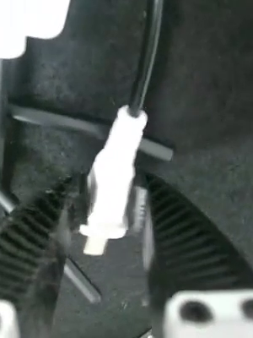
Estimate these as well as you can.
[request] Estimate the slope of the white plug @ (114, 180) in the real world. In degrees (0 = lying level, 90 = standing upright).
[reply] 24 degrees
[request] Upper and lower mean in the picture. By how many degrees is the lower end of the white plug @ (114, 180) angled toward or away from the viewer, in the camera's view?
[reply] away from the viewer by 22 degrees
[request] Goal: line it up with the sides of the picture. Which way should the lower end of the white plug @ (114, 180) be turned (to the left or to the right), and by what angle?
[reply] turn it to the right by 11 degrees
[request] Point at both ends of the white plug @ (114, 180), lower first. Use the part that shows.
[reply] (99, 257) and (128, 107)
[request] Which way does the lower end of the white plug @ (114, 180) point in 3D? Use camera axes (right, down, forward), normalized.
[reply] (-0.19, 0.93, 0.32)
